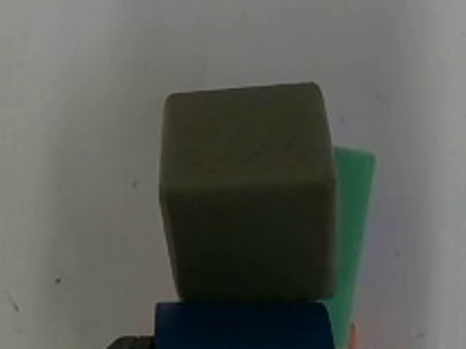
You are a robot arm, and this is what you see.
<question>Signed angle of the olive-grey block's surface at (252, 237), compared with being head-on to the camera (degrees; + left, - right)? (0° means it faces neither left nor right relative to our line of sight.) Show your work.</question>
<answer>Normal (right, down, forward): (-0.01, 0.56, -0.83)
Result: -1</answer>
